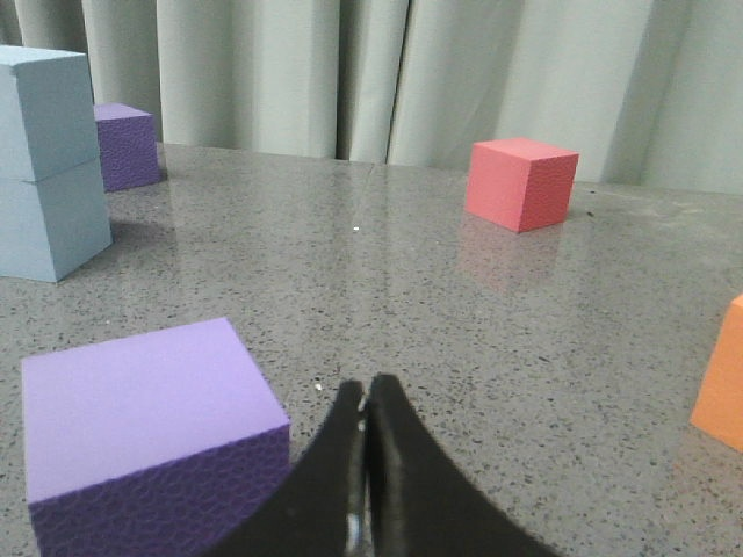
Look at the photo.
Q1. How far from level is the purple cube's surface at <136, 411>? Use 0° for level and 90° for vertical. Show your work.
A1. Normal (right, down, forward): (0.08, -0.89, -0.45)
Up: (0.07, -0.89, -0.45)
Result: 1°.

